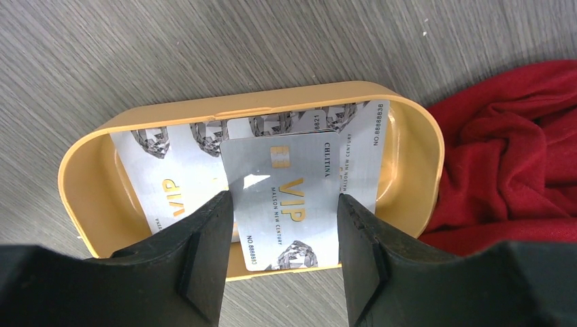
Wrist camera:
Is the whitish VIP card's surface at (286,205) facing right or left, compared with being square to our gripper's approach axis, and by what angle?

left by 1 deg

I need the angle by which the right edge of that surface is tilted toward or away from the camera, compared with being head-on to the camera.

toward the camera by 2 deg

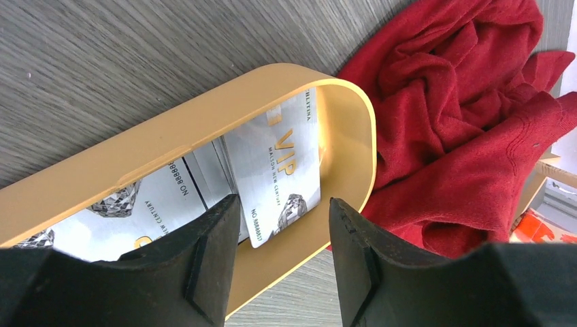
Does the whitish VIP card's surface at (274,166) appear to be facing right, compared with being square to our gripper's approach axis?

yep

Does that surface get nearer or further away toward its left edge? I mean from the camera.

nearer

